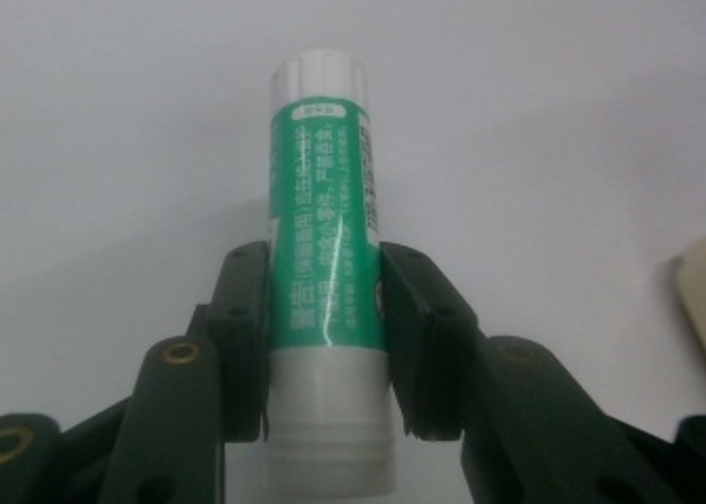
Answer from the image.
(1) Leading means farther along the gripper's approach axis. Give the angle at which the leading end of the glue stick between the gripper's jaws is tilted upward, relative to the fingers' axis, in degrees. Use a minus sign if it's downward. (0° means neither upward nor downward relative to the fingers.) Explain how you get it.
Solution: Ends: upper (317, 50); lower (335, 496)
Axis, lower to upper (right, down, forward): x=-0.05, y=-0.97, z=0.24
Fingers: x=-0.15, y=-0.30, z=0.94
Result: 58
